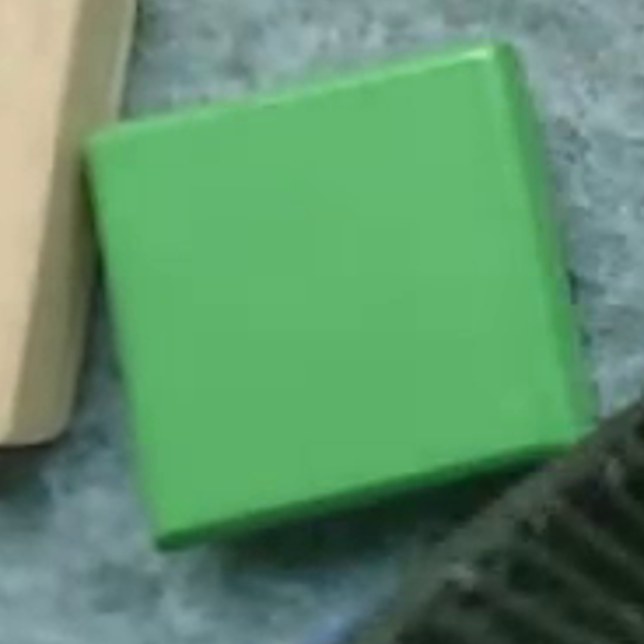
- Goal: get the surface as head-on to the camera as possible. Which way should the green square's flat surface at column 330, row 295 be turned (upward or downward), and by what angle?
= turn it 2 degrees down
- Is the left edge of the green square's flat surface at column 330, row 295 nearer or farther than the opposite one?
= farther
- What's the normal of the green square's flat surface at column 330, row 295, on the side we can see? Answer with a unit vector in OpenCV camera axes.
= (-0.37, -0.01, -0.93)
